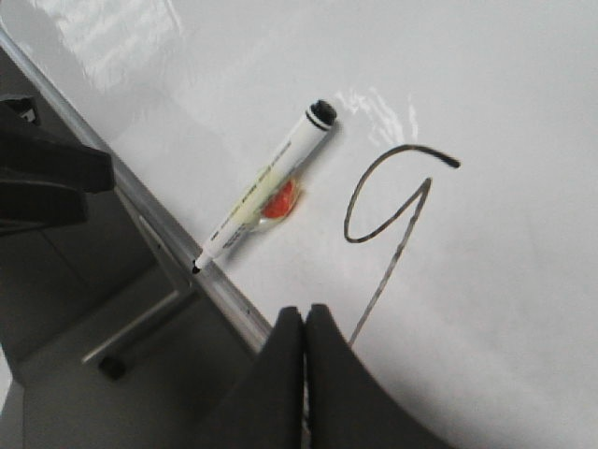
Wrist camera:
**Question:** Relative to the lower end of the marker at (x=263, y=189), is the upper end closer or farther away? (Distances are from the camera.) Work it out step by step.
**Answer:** Ends: upper (x=330, y=105); lower (x=195, y=273)
Axis, lower to upper (right, down, forward): (0.60, -0.67, -0.44)
Result: Closer.

